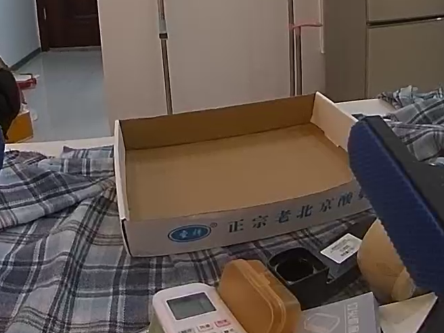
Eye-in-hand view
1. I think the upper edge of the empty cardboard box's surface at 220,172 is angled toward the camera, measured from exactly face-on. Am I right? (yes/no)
no
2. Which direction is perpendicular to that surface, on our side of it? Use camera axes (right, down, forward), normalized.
(-0.02, -0.84, -0.54)
